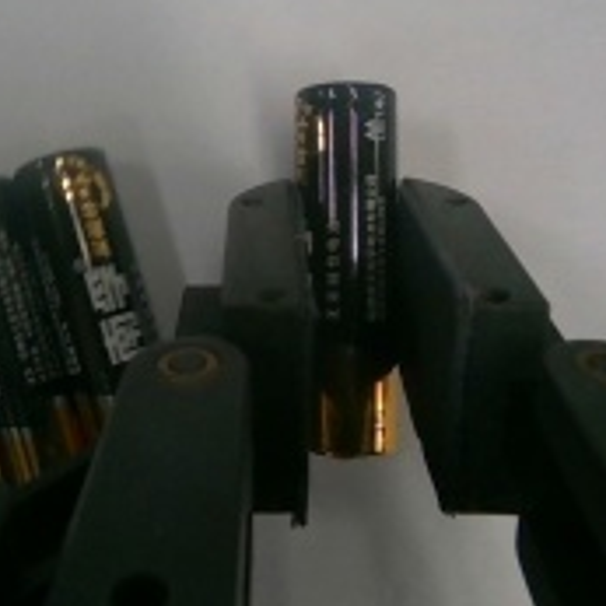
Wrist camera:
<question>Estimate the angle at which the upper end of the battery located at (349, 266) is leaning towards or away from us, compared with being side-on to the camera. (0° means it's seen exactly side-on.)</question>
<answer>towards by 3°</answer>
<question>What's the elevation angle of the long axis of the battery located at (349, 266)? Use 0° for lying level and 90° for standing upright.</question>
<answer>4°</answer>
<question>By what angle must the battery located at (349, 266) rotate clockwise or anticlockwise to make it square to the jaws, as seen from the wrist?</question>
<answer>turn it clockwise by 4°</answer>
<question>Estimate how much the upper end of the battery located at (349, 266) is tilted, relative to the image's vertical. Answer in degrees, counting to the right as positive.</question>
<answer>-3</answer>
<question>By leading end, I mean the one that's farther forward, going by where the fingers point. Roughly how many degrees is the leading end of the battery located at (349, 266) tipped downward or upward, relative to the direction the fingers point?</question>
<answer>up by 71°</answer>
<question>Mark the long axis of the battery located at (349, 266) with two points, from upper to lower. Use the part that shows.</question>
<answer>(338, 82) and (361, 457)</answer>
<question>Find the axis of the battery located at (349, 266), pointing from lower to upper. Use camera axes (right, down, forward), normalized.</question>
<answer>x=-0.06, y=-0.99, z=-0.10</answer>
